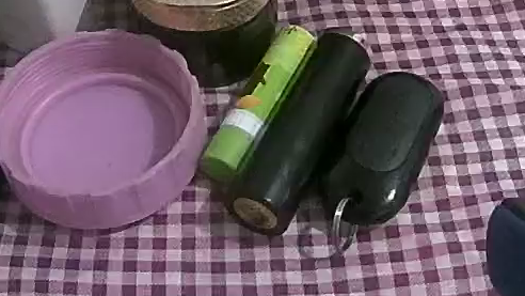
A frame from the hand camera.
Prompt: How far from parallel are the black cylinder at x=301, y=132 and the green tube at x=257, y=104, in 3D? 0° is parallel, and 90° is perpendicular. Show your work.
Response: Ends: upper x=353, y=38; lower x=247, y=226
Axis, lower to upper (right, down, forward): [0.44, -0.75, 0.50]
Other ends: upper x=303, y=28; lower x=211, y=179
Other axis, lower to upper: [0.43, -0.75, 0.50]
Result: 1°

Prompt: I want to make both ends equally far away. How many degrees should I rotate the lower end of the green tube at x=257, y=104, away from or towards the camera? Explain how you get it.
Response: Ends: lower x=211, y=179; upper x=303, y=28
Axis, upper to lower (right, down, forward): [-0.43, 0.75, -0.50]
Result: Turn it away from the camera by 33°

